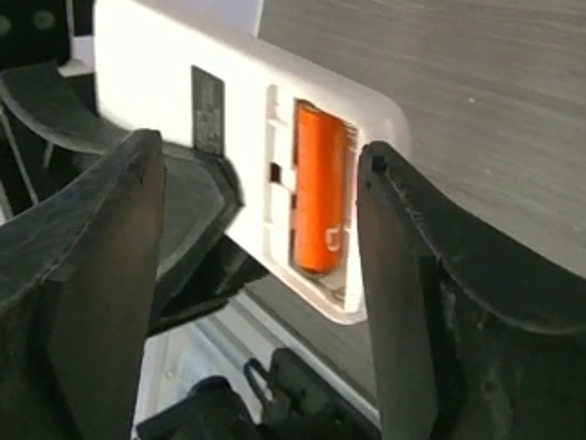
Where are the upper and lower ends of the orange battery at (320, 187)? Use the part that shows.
(324, 104) and (315, 273)

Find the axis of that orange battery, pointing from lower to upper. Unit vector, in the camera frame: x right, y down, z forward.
[0.04, -0.89, -0.46]

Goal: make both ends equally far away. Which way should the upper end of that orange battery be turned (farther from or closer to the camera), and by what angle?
Turn it 25° farther from the camera

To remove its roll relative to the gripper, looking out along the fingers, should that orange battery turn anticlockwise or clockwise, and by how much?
Turn it 2° anticlockwise

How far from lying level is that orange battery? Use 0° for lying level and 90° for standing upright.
12°

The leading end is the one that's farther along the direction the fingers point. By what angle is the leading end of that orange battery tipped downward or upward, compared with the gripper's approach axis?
56° upward

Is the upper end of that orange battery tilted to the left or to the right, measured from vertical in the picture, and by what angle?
3° to the right

